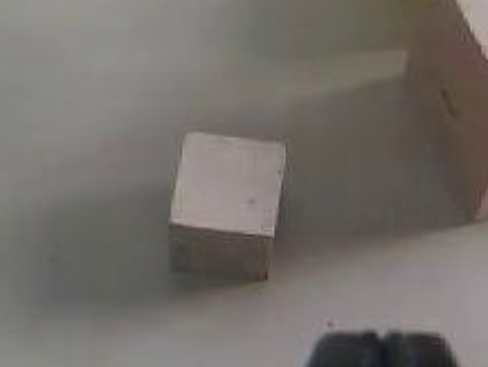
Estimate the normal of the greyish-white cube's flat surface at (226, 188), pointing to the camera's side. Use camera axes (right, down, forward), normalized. [0.03, -0.48, -0.87]
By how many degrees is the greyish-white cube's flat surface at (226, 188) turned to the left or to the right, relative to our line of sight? to the right by 1 degree
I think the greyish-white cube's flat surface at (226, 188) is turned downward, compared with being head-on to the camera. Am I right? no
